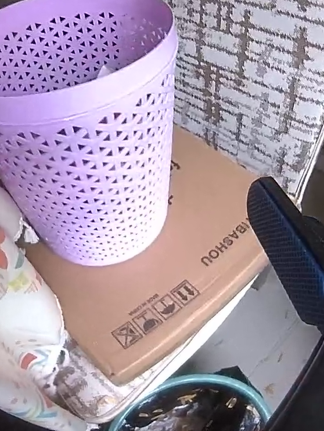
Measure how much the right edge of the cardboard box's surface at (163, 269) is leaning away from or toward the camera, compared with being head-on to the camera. 2 degrees toward the camera
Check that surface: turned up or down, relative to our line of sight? up
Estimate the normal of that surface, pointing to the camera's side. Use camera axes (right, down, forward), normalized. x=-0.05, y=-0.55, z=-0.84
